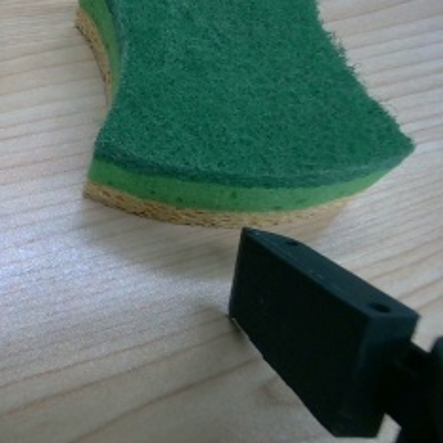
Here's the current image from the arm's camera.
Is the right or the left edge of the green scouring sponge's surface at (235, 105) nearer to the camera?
Left

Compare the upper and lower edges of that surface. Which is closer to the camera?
Lower

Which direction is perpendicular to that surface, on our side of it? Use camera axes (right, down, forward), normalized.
(0.36, -0.43, -0.83)

